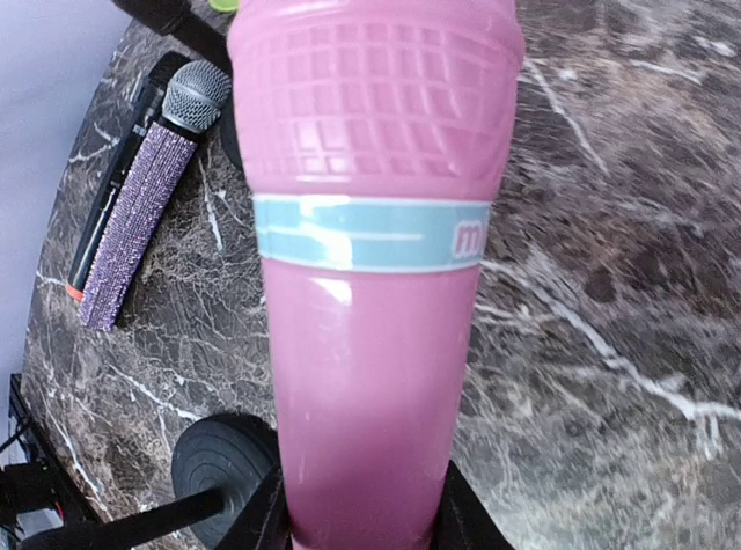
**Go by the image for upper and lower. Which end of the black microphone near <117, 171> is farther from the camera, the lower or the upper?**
lower

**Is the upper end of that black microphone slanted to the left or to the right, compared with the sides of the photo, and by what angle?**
right by 23 degrees

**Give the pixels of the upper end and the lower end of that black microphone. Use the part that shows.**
<178, 52> and <72, 297>

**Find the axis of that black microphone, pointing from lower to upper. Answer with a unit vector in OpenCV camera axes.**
x=0.53, y=-0.83, z=-0.17

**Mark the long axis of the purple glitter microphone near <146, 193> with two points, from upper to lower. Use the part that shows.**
<214, 65> and <95, 329>

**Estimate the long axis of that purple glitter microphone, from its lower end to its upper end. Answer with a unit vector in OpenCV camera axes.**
x=0.53, y=-0.83, z=-0.18

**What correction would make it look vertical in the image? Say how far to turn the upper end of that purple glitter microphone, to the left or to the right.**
turn it left by 24 degrees

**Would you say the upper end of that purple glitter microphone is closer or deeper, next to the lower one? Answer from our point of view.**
closer

